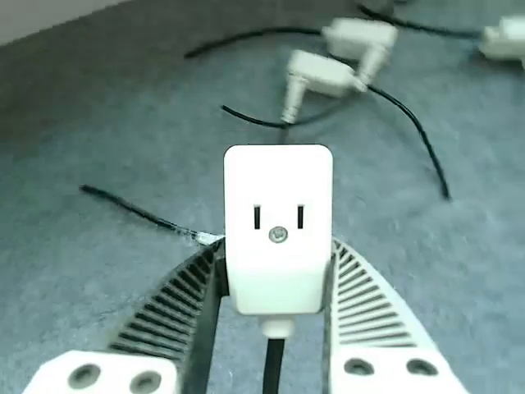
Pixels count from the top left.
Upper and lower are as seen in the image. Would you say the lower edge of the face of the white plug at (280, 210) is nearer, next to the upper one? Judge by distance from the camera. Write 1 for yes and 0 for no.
0

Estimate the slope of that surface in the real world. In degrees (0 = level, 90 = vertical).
18 degrees

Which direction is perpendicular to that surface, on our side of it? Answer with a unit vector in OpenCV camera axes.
x=-0.02, y=0.10, z=-0.99

